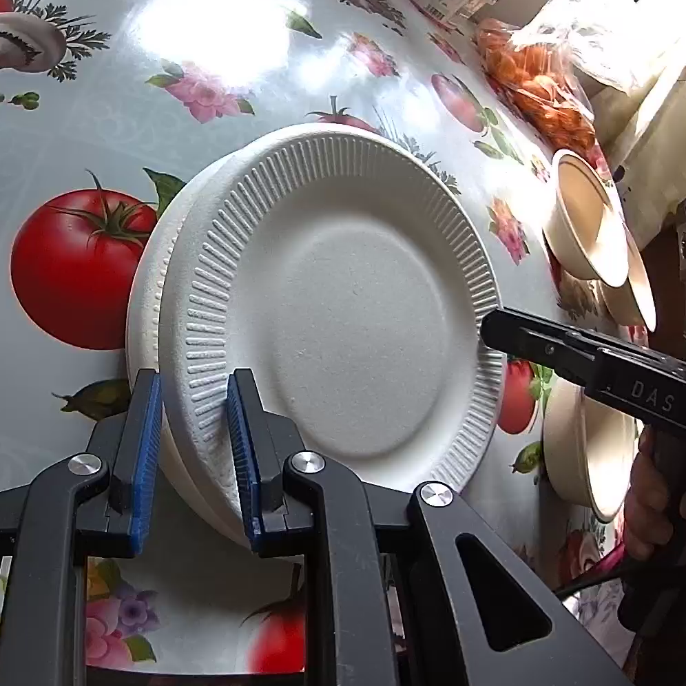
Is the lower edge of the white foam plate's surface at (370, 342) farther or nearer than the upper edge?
Nearer.
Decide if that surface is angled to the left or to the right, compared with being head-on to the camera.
Right.
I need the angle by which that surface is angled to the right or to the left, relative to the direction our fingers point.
18 deg right.
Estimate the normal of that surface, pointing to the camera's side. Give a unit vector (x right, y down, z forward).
x=0.60, y=-0.12, z=-0.79
